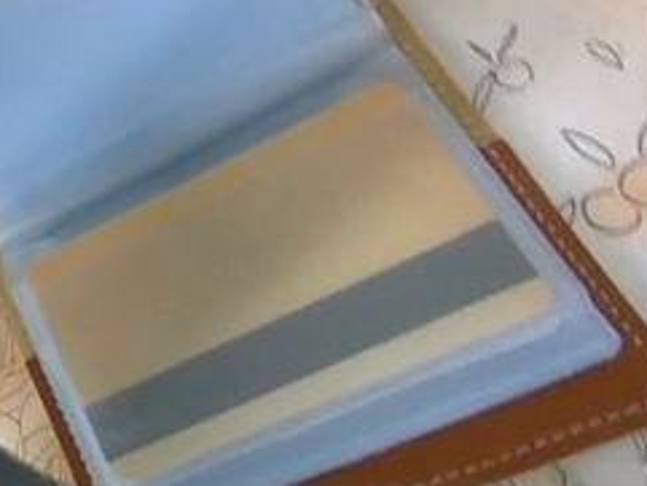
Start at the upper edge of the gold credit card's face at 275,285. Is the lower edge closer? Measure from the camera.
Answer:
yes
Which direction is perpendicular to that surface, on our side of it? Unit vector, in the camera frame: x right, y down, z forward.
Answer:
x=-0.15, y=-0.30, z=-0.94
